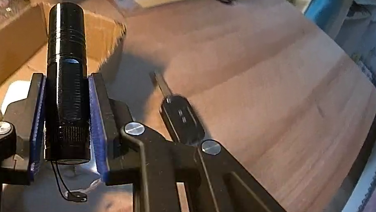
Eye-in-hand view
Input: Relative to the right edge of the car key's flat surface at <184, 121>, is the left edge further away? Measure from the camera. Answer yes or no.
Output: No
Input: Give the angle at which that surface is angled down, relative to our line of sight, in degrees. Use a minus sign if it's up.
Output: -34
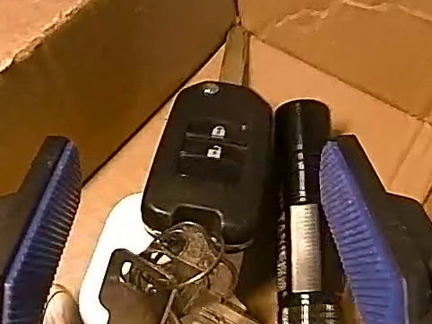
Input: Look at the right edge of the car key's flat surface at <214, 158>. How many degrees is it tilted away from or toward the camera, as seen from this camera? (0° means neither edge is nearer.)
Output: Away by 6 degrees
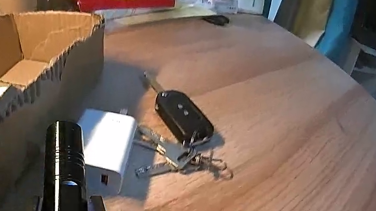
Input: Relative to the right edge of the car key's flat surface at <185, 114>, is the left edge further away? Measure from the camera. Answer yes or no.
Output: No
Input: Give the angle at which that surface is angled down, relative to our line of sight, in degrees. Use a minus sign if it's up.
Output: -51
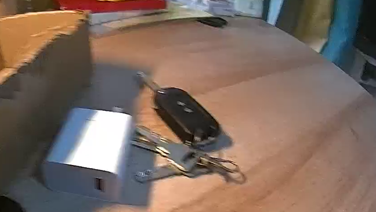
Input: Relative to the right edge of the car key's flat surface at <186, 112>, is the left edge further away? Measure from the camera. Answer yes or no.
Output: No
